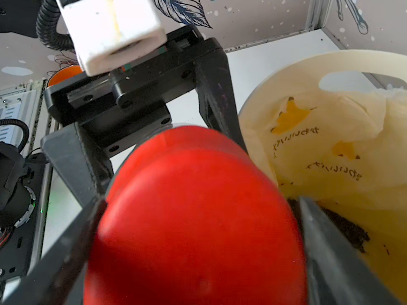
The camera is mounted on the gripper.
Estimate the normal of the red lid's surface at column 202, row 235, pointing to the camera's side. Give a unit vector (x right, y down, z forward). [0.10, 0.07, -0.99]
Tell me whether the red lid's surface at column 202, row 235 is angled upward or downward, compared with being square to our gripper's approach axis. Up.
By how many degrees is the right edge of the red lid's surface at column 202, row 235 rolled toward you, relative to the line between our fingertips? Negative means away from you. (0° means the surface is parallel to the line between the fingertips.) -5
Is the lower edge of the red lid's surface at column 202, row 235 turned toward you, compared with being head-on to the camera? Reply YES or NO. NO
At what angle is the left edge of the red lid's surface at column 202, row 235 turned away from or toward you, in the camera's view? Toward by 6 deg.
